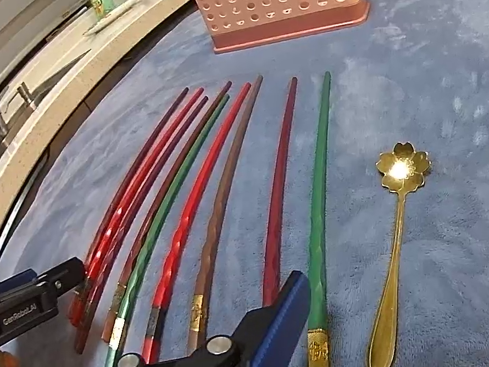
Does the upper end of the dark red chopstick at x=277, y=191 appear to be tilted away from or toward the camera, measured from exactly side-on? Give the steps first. Ends: upper x=295, y=78; lower x=270, y=306
Axis, lower to upper (right, down, forward): [0.15, -0.75, 0.64]
Result: Away.
